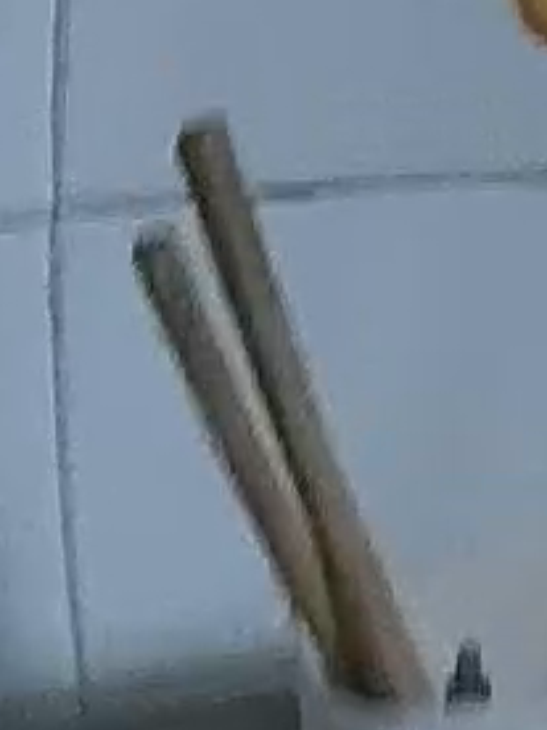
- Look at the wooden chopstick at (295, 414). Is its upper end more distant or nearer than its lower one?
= Nearer.
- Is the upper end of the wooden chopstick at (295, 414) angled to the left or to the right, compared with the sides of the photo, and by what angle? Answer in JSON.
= {"direction": "left", "degrees": 20}
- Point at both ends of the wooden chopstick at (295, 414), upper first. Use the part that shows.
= (195, 120) and (407, 708)
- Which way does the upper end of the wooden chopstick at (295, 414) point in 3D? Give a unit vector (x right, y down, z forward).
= (-0.34, -0.87, -0.36)
